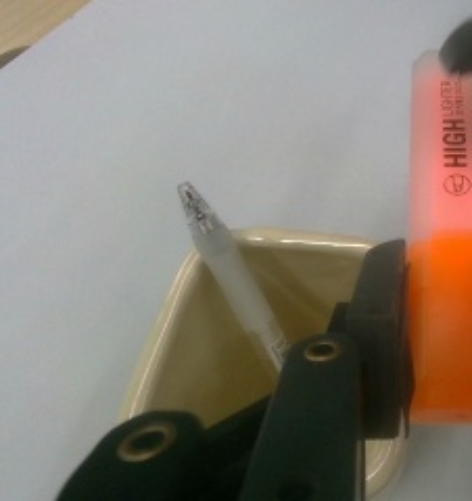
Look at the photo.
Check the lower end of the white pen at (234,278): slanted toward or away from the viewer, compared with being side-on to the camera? Away from the viewer.
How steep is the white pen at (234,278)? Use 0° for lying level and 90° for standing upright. 55°.
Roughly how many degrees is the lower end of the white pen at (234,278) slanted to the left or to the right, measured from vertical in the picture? 29° to the right.
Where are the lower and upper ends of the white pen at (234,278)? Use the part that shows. (284,367) and (182,183)
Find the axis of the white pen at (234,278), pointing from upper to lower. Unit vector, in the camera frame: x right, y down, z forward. x=0.42, y=0.83, z=0.36
